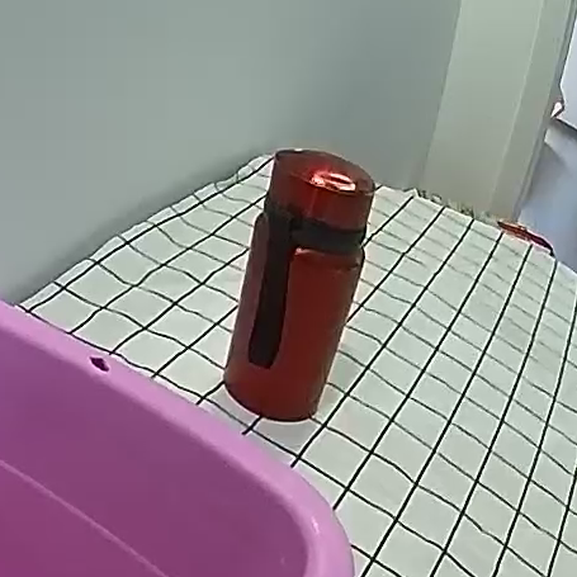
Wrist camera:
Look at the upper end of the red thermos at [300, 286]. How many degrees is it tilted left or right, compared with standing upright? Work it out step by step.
Ends: upper [325, 151]; lower [268, 421]
Axis, lower to upper (right, down, forward): x=0.22, y=-0.87, z=-0.44
Up: x=0.26, y=-0.83, z=-0.49
Result: Left by 3°.
